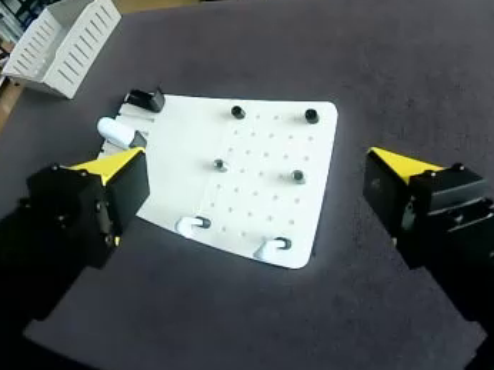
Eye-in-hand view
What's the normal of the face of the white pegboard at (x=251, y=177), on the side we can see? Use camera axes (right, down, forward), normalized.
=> (-0.40, -0.27, -0.88)
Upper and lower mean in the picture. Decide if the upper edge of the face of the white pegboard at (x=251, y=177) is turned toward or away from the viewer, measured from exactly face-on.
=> away
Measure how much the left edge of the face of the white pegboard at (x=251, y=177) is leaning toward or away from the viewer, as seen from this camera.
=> 24 degrees away
